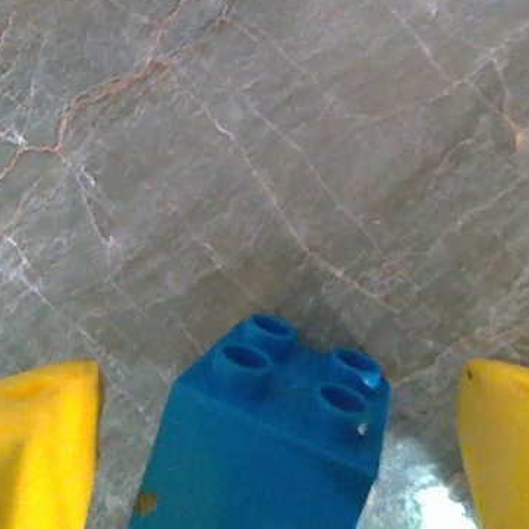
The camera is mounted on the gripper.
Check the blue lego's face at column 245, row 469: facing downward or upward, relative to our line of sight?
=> Downward
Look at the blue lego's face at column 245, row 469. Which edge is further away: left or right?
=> The left edge
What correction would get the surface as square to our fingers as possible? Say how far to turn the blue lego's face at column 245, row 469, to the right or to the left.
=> Turn it 15 degrees to the right
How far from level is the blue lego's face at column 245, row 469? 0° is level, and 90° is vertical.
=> 1 degree
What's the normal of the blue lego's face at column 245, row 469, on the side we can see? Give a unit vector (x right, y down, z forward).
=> x=-0.27, y=0.18, z=-0.95
